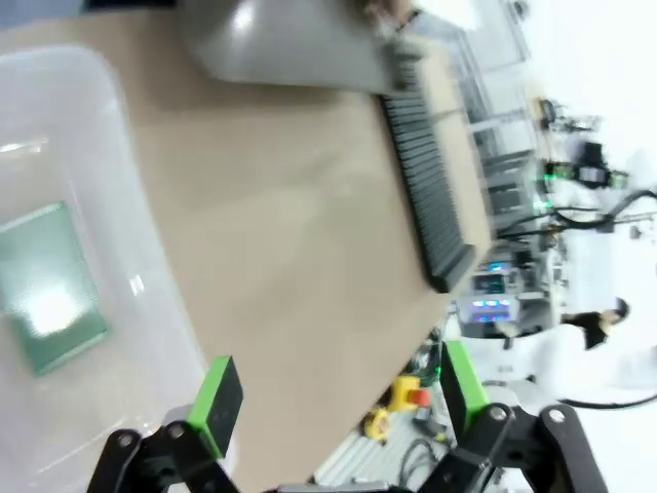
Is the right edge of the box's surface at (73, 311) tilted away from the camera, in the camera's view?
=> Yes
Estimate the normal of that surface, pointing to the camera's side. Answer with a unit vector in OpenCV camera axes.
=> [0.74, -0.10, -0.66]
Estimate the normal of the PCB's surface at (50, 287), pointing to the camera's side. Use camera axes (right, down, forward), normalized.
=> [0.74, -0.10, -0.67]
